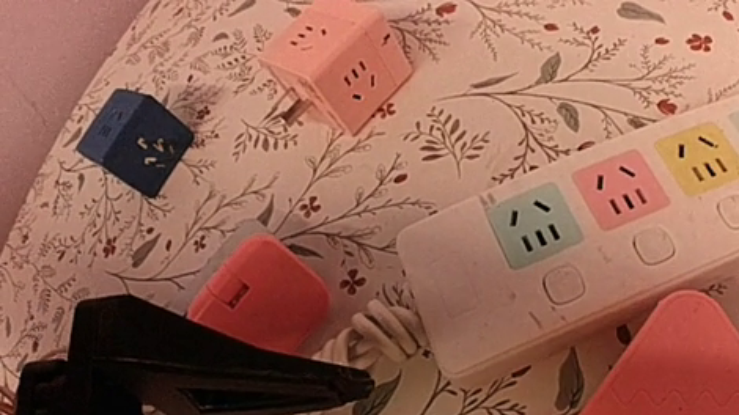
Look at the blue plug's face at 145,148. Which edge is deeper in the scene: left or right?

the right edge

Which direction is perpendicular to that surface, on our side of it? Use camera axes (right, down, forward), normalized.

x=0.73, y=0.31, z=-0.60

